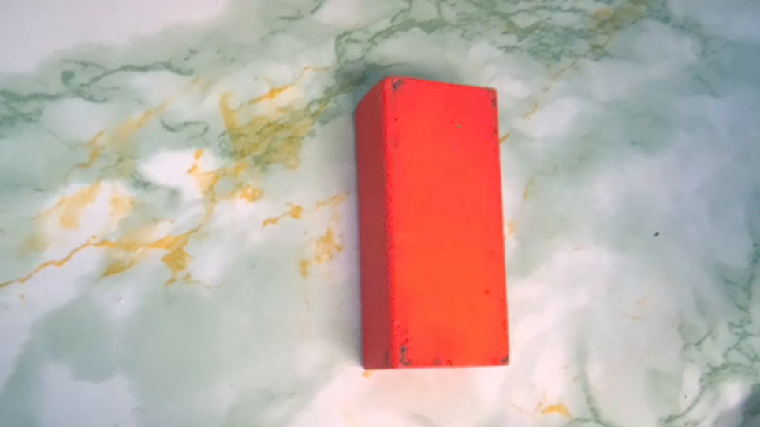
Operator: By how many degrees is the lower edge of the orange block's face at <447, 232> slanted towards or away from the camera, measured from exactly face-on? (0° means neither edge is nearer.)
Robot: towards the camera by 16 deg
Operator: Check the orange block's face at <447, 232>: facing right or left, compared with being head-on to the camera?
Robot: right
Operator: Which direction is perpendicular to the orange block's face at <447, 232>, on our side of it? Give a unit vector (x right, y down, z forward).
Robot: [0.44, -0.27, -0.86]
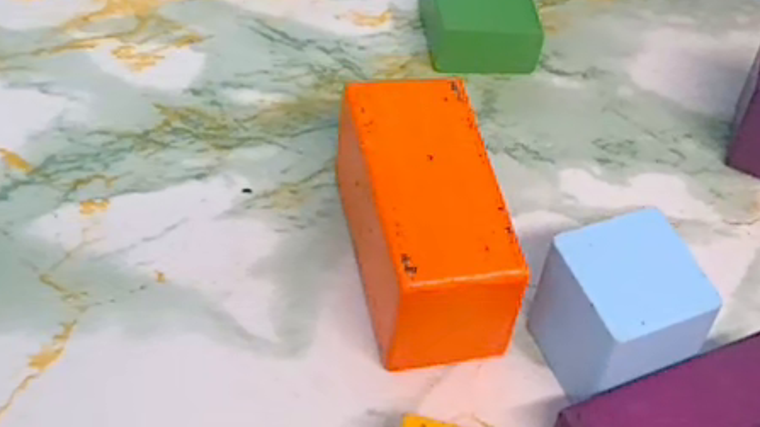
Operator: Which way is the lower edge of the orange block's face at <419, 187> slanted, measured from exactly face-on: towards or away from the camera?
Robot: towards the camera
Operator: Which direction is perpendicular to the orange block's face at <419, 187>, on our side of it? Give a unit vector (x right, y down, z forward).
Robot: [0.13, -0.67, -0.73]
